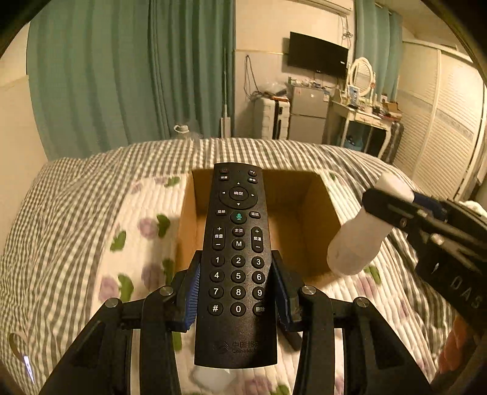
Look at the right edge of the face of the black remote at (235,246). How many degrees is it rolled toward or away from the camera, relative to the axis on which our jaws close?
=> Away by 3°.
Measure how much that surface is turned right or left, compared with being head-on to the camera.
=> Right by 4°.
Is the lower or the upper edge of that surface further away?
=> Upper.
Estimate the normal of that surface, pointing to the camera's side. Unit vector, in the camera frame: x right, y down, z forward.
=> x=0.10, y=-0.66, z=-0.74
